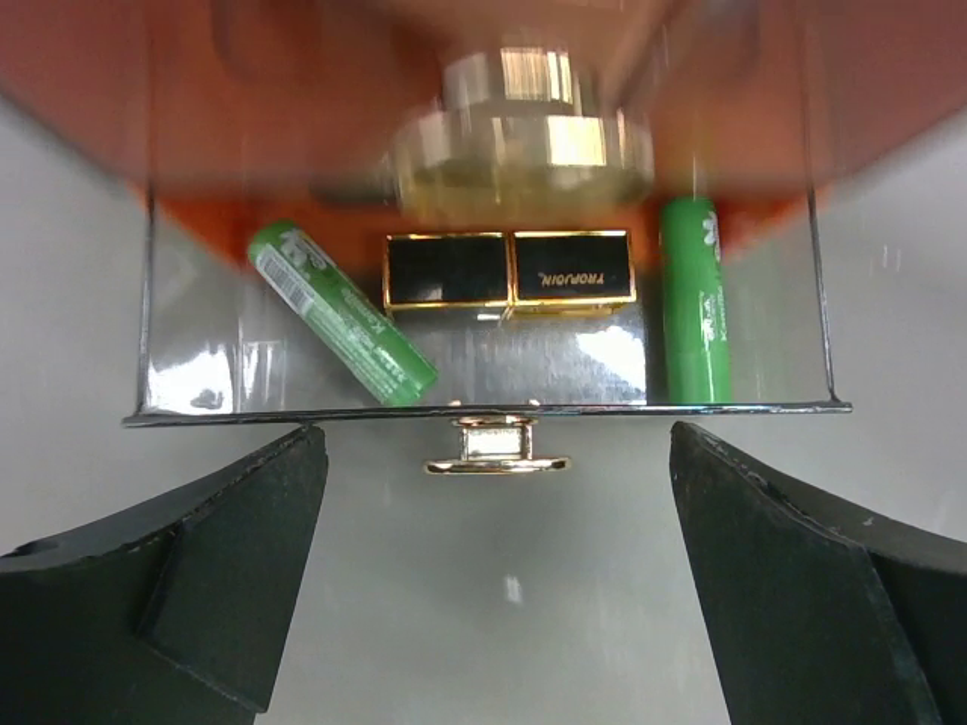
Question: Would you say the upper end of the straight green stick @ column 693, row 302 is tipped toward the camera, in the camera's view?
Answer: no

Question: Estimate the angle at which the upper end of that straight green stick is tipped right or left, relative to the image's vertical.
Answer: left by 6 degrees

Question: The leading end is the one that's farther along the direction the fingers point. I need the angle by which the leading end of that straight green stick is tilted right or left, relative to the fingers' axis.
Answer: left by 4 degrees

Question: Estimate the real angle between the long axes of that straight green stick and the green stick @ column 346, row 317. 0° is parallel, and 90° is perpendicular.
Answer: 39 degrees

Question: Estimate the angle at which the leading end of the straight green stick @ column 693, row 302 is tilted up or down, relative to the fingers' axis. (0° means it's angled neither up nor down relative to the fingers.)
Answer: up by 34 degrees

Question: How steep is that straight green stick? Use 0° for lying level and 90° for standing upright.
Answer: 1 degree

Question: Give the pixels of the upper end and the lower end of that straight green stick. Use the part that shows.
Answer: column 682, row 198 and column 703, row 404

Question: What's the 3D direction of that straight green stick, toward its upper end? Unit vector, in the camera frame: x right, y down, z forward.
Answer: [-0.06, -0.99, 0.11]

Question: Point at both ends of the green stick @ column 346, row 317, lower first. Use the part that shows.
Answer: column 422, row 401 and column 264, row 227

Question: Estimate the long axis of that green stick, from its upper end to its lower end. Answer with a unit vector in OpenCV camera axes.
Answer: [0.68, 0.73, -0.06]

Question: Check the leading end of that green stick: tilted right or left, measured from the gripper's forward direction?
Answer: left

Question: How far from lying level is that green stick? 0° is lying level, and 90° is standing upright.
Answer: 0 degrees

